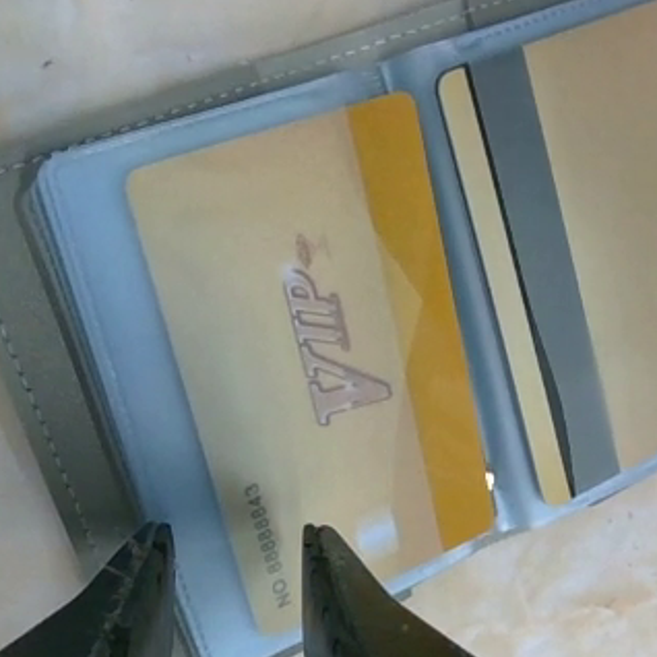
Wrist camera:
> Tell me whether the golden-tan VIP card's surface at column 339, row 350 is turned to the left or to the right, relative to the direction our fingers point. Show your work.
Normal (right, down, forward): (0.44, 0.07, -0.89)
Fingers: (-0.07, -0.68, 0.73)
Result: right
